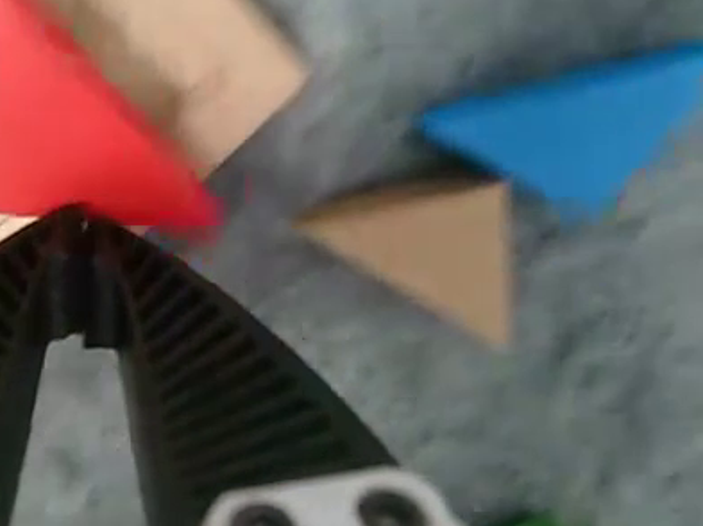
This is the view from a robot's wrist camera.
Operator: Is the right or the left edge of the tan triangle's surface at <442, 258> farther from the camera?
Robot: right
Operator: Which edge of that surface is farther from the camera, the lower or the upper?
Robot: lower
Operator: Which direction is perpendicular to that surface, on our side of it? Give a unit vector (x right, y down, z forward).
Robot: (0.29, 0.53, -0.80)
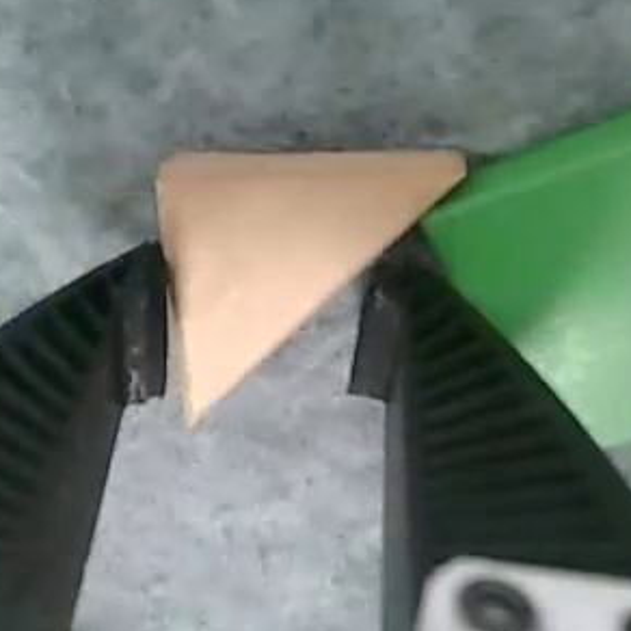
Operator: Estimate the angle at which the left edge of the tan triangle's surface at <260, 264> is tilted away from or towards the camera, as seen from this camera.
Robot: 7° away
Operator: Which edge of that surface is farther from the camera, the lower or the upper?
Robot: lower
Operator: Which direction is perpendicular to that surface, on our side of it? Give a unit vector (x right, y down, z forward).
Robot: (-0.06, 0.42, -0.90)
